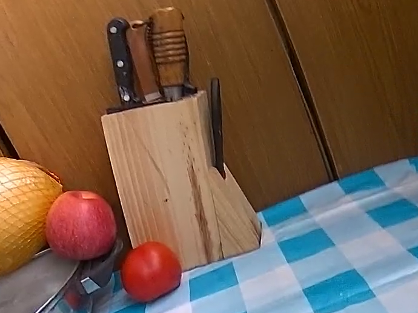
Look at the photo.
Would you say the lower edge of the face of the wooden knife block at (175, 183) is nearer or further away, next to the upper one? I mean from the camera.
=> Further away
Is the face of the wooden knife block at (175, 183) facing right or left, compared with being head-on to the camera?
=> Left
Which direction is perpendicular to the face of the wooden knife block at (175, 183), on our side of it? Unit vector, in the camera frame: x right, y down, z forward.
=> x=-0.13, y=0.27, z=-0.96
